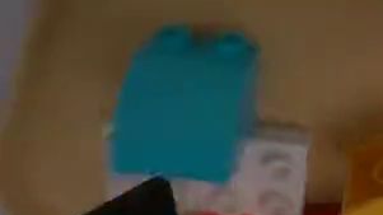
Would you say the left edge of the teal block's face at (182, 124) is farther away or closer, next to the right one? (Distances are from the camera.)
Farther away.

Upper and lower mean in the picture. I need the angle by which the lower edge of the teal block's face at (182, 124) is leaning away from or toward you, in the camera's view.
Away by 6°.

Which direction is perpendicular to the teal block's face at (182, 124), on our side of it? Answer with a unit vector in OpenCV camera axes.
[-0.26, 0.07, -0.96]

